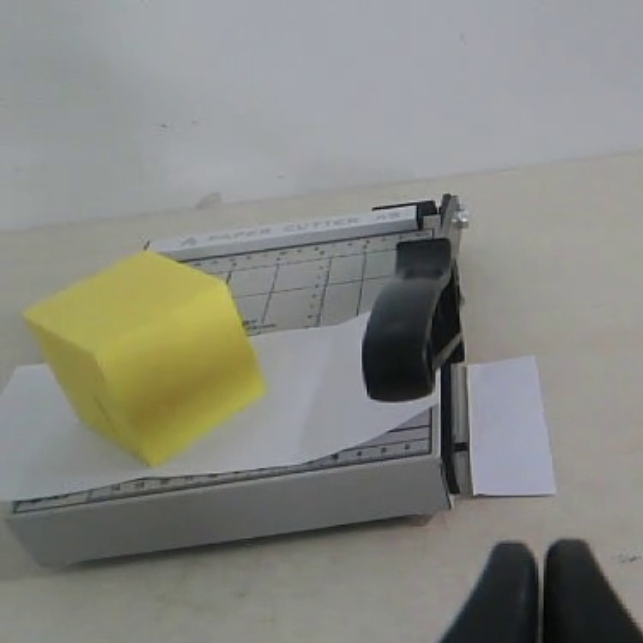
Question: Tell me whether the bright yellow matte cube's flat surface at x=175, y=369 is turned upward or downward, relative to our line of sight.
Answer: Down.

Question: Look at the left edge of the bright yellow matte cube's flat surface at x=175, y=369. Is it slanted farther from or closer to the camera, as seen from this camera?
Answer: Closer.

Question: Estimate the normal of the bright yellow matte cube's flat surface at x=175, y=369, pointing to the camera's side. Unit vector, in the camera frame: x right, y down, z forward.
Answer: (0.62, 0.28, -0.73)

